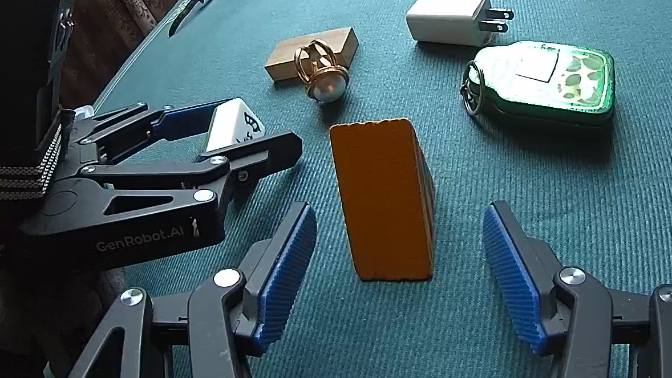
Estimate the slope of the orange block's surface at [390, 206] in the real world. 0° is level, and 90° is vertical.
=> 45 degrees
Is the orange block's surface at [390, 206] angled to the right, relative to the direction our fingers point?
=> no
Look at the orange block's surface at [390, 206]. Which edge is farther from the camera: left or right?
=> the left edge
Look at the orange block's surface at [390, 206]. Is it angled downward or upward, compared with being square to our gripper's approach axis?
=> upward
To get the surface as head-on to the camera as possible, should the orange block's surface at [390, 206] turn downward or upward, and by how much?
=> turn it upward by 19 degrees
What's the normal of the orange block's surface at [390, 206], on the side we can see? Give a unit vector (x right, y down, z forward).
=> x=-0.38, y=0.26, z=-0.89
